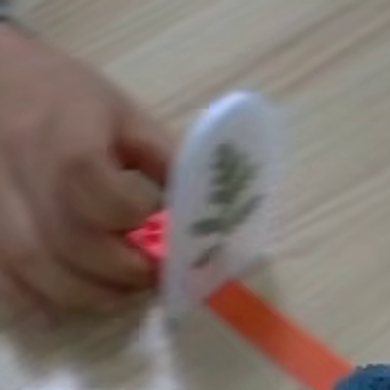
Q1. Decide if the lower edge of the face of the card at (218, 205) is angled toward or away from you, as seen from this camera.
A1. Away.

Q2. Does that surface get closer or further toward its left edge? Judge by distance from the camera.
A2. Closer.

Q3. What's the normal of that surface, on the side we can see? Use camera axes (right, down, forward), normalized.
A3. x=0.68, y=0.56, z=-0.48

